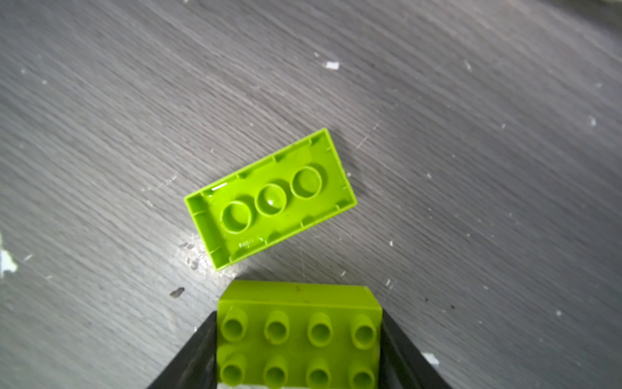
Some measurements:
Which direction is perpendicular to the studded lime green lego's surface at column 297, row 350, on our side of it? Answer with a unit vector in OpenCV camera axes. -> [0.04, -0.06, -1.00]
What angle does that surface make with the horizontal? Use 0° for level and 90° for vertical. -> 5 degrees
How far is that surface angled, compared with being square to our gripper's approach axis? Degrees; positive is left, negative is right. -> 2
